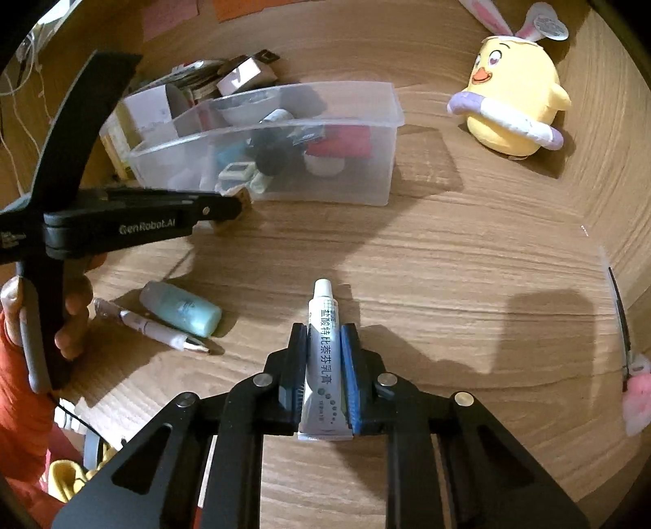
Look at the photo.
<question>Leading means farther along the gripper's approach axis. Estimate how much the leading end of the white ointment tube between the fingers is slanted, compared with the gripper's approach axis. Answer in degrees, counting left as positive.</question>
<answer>0</answer>
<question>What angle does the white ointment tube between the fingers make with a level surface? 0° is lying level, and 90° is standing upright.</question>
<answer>8 degrees.</answer>
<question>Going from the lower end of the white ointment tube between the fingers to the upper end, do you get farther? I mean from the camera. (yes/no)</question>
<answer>Yes.</answer>
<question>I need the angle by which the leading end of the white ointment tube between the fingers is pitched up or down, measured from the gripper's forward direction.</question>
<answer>Up by 29 degrees.</answer>
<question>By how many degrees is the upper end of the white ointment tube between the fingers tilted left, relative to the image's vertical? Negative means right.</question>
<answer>1</answer>
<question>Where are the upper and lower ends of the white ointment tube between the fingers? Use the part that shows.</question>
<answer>x=323, y=278 and x=324, y=440</answer>
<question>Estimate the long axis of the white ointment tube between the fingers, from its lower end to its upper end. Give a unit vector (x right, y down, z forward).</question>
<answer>(-0.02, -0.68, 0.74)</answer>
